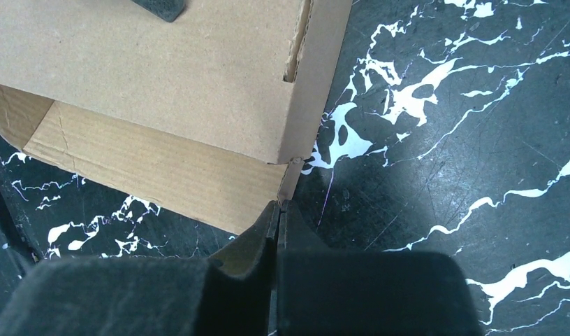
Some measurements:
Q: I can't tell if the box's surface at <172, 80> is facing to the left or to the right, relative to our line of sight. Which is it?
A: To the left
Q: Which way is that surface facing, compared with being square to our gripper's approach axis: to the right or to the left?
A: To the left
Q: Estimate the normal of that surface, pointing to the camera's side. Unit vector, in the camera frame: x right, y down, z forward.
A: (-0.25, 0.11, -0.96)
